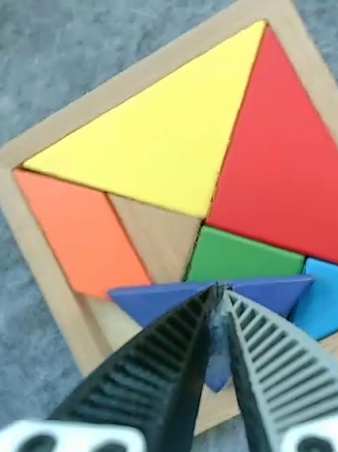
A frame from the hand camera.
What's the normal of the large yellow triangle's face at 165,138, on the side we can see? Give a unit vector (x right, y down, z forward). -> [-0.31, -0.07, -0.95]
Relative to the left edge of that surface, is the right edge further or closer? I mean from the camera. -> Closer.
